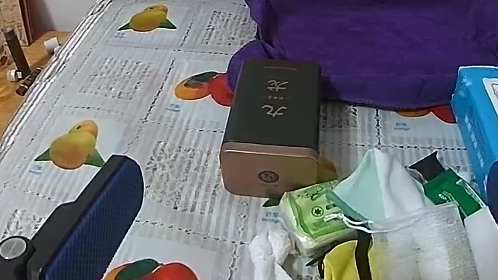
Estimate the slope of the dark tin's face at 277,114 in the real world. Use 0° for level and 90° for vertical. 1 degree
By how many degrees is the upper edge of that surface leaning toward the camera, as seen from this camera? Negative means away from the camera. -44
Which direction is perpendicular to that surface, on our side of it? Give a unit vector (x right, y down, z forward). [-0.04, -0.64, -0.77]
